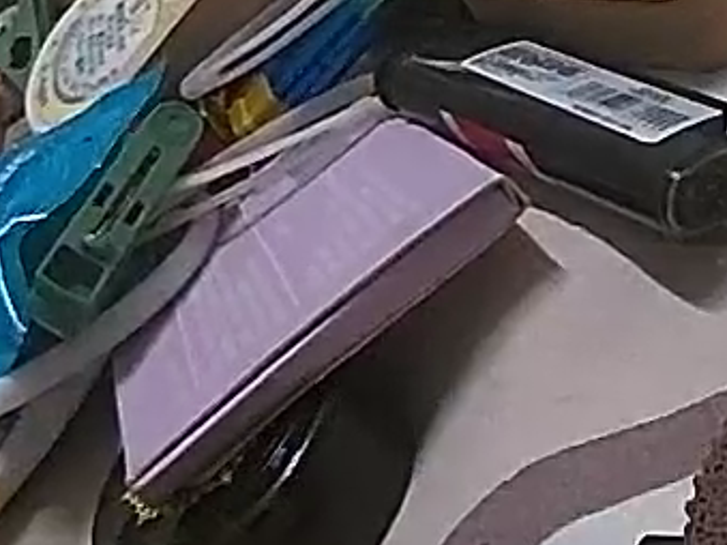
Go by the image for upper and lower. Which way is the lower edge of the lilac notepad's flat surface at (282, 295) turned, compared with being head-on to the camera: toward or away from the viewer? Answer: Toward.
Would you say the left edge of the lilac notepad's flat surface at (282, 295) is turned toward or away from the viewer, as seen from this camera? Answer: Away.
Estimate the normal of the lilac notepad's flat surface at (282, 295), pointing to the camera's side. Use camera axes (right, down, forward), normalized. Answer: [-0.57, -0.75, -0.34]
